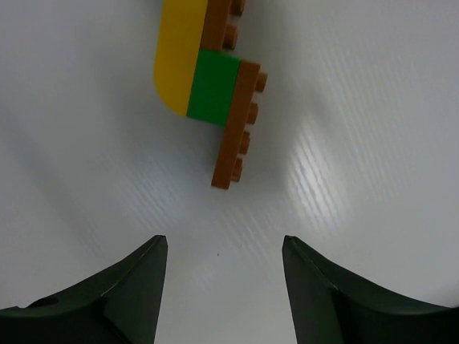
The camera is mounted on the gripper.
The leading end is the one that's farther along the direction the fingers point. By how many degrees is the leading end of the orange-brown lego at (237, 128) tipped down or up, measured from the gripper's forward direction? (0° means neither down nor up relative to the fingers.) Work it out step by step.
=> Ends: upper (251, 62); lower (223, 188)
Axis, lower to upper (right, down, forward): x=0.21, y=-0.93, z=-0.31
Fingers: x=-0.01, y=-0.70, z=0.71
Result: up by 64°
